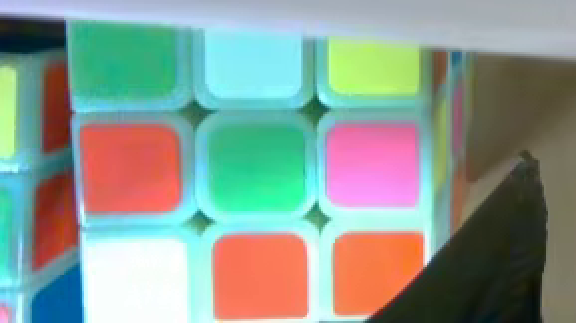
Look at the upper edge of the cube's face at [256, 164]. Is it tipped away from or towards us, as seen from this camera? towards
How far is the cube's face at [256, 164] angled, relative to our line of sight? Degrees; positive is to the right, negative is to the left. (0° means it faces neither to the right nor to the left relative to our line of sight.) -24
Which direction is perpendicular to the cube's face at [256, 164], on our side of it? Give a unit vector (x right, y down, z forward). (-0.34, 0.32, -0.88)
